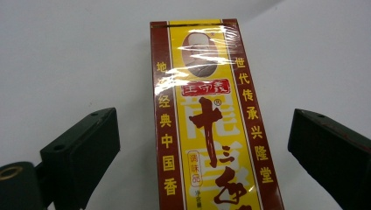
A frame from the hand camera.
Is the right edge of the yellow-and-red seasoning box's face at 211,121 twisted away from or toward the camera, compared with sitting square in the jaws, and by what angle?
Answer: 3° away
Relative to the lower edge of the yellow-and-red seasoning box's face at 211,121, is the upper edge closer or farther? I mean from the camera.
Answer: farther
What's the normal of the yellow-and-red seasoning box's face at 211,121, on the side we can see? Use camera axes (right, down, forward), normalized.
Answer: (0.05, -0.40, -0.92)
